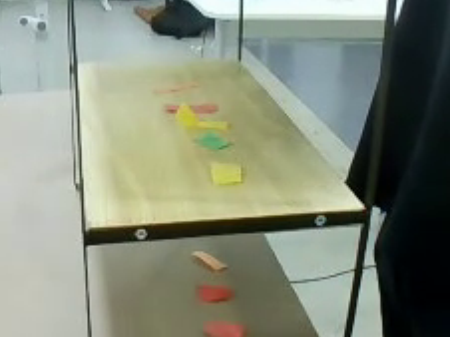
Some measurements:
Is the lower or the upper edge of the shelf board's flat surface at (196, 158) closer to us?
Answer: Lower
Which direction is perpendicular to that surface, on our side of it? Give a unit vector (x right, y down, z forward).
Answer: [-0.01, -0.90, -0.44]
